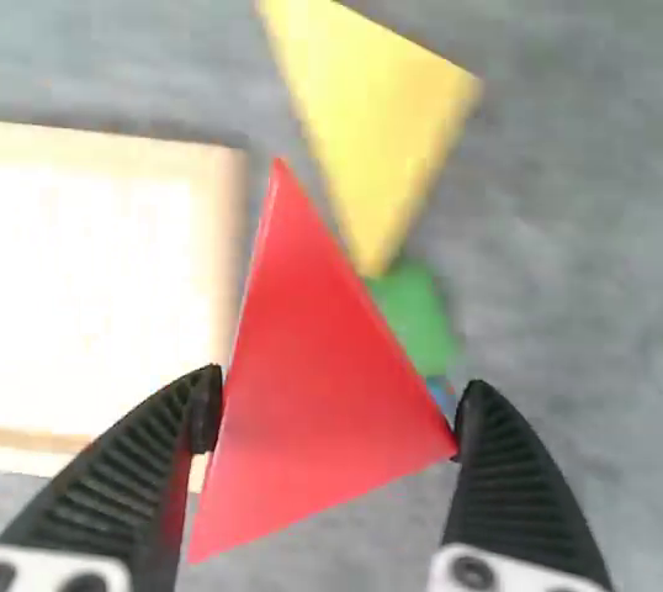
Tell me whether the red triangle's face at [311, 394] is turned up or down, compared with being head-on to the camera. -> Down.
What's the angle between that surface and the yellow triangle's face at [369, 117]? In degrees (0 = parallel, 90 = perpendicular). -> 9 deg.
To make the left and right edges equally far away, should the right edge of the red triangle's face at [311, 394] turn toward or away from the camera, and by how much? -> Turn it 3 deg away from the camera.
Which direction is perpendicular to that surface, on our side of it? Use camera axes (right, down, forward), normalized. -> [-0.01, 0.41, -0.91]
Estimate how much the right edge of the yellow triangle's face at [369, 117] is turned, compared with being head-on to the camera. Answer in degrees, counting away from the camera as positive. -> 6
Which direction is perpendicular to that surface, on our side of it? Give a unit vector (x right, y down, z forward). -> [0.05, 0.28, -0.96]
